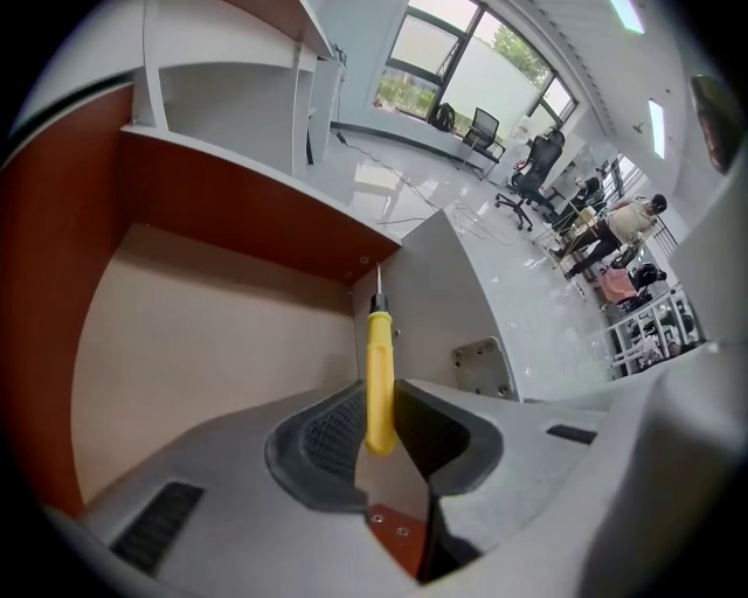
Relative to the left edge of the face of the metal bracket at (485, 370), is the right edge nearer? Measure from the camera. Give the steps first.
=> Normal (right, down, forward): (-0.76, -0.17, -0.63)
Result: yes
